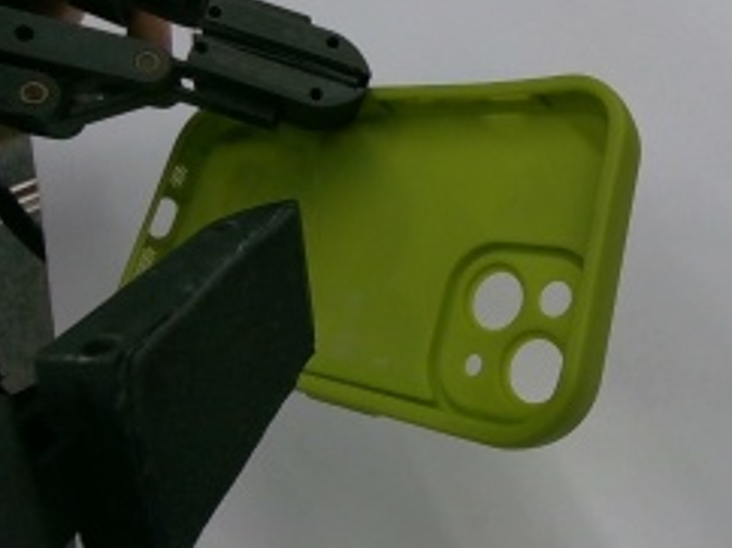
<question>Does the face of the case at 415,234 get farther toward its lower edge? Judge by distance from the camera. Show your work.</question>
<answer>Normal (right, down, forward): [-0.66, -0.24, -0.71]
Result: No.</answer>
